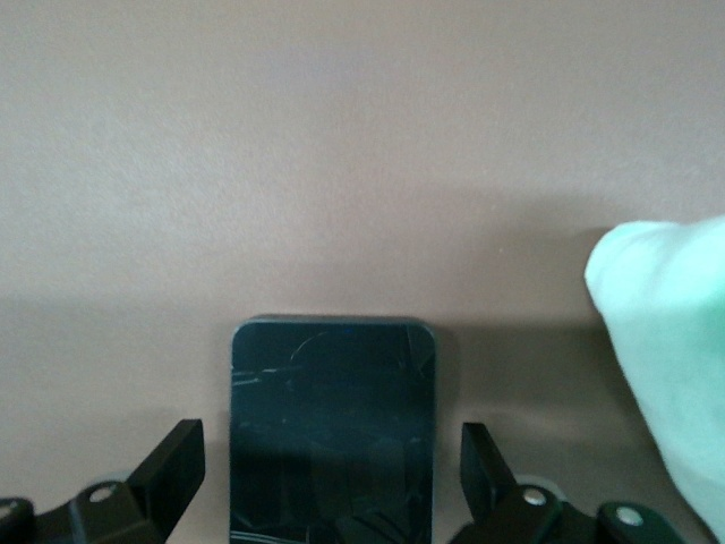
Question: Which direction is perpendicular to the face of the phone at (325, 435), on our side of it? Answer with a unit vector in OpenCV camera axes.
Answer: x=0.00, y=-0.03, z=-1.00

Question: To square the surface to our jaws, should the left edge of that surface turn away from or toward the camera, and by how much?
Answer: 0 degrees

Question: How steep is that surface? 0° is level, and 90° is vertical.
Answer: 2 degrees

